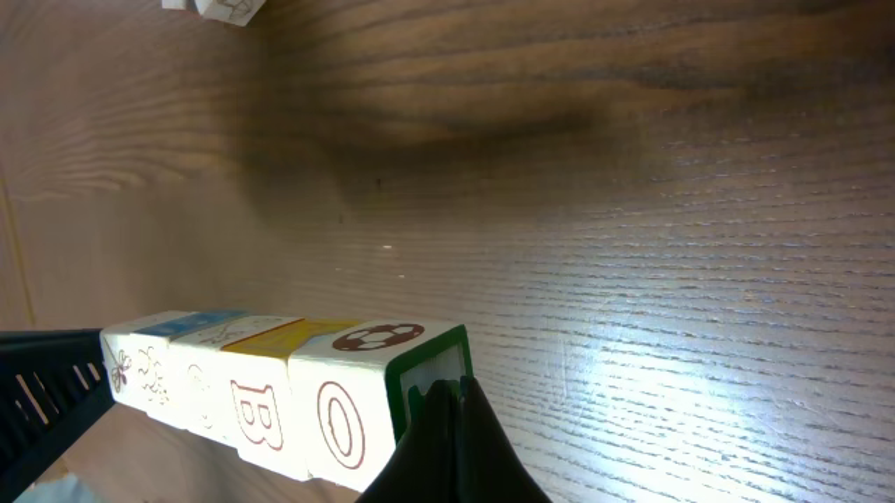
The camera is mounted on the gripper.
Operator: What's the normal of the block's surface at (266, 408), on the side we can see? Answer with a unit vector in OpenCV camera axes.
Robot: x=-0.56, y=0.13, z=-0.82
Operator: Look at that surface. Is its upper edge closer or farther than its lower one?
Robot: closer
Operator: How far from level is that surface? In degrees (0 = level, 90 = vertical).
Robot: 2 degrees
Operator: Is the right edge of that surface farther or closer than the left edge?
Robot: closer
